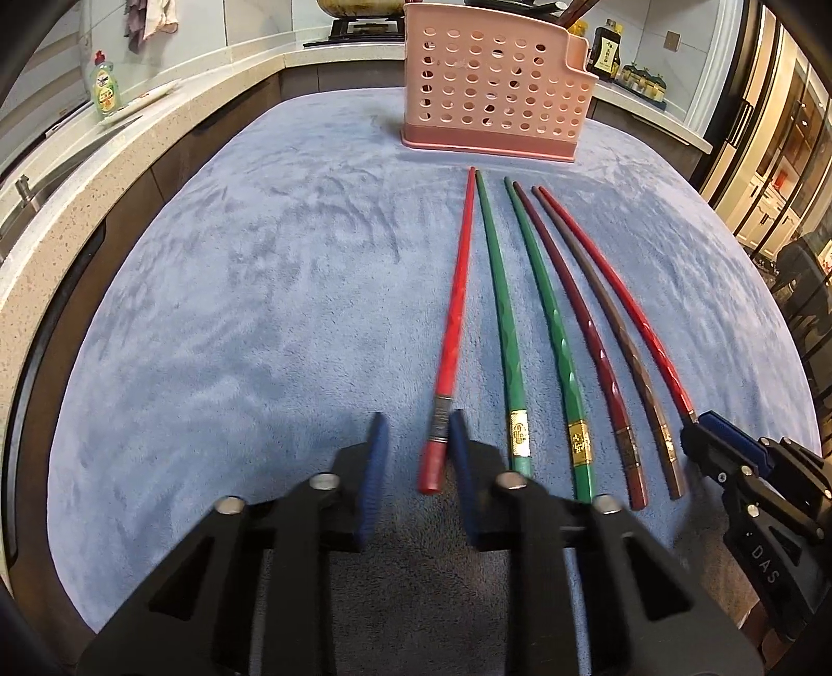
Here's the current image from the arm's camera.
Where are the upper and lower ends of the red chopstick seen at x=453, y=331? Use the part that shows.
x=472, y=167 and x=427, y=494
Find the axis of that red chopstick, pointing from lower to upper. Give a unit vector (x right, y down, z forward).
x=0.18, y=-0.83, z=0.53
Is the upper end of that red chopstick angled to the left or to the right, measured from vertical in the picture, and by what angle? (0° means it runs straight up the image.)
to the right by 8 degrees
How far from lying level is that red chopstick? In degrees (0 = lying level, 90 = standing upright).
0 degrees
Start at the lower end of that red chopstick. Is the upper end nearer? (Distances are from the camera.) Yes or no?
no
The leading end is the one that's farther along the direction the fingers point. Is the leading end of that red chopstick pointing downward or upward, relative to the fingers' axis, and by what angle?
upward by 42 degrees
